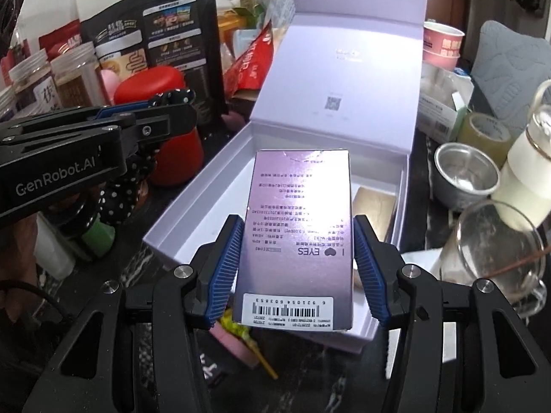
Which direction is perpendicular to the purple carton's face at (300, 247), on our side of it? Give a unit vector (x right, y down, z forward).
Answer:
[-0.15, -0.40, -0.90]
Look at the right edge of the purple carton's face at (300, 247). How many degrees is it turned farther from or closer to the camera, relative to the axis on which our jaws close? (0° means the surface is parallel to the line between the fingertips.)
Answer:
5 degrees closer
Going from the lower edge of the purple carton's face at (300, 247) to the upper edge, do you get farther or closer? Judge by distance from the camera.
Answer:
farther
